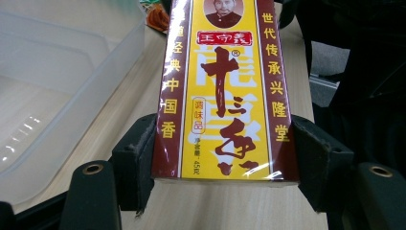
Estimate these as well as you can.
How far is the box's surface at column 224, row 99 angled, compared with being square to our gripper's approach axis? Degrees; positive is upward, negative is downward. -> 40
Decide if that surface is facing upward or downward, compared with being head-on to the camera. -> up
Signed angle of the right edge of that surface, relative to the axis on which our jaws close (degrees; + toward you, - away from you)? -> 0
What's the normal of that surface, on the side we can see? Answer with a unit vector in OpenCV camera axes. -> [0.00, -0.38, -0.92]
